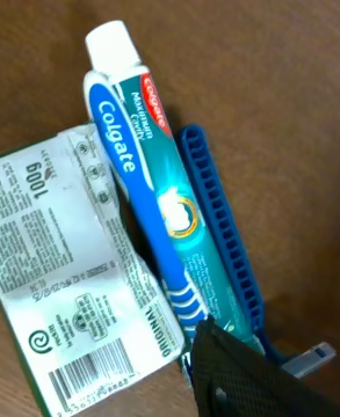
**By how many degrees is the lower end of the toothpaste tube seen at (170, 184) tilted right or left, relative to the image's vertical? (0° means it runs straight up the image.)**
Right by 22°.

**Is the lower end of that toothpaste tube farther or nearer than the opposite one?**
Farther.

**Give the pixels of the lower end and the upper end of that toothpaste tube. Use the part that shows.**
(236, 351) and (105, 23)

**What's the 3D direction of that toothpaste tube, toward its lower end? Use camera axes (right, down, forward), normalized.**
(0.35, 0.92, 0.19)

